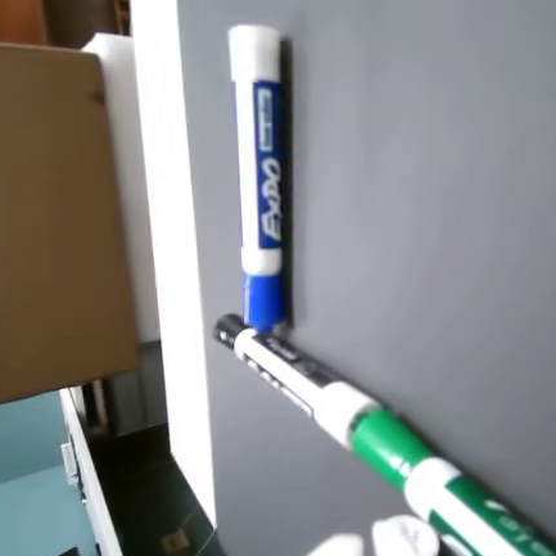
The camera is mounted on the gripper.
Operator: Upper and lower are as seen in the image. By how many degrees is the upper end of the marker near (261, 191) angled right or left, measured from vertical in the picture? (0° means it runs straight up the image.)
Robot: 2° left
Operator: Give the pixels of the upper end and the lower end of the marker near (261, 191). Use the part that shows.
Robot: (257, 25) and (265, 330)
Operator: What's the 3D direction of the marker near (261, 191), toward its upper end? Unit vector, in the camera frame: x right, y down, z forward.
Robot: (-0.01, -0.97, -0.25)
